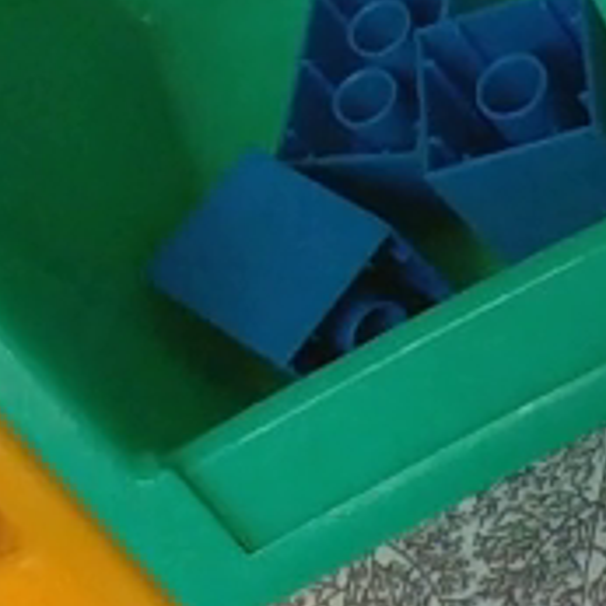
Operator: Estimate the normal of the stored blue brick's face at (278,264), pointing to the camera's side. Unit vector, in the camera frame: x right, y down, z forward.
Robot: x=-0.57, y=-0.46, z=-0.68
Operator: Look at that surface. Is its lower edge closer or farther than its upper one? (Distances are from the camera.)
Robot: Closer.
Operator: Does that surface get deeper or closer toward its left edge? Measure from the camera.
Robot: Deeper.
